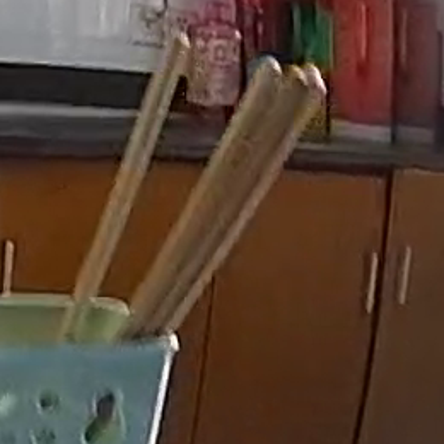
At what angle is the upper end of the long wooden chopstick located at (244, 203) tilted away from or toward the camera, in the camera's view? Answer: 15° toward the camera
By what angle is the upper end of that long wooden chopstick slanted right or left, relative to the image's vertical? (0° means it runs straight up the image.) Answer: 29° right
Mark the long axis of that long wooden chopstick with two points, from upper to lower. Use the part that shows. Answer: (315, 68) and (166, 335)
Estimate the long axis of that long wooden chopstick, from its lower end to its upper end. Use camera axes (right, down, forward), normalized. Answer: [0.50, -0.82, -0.28]
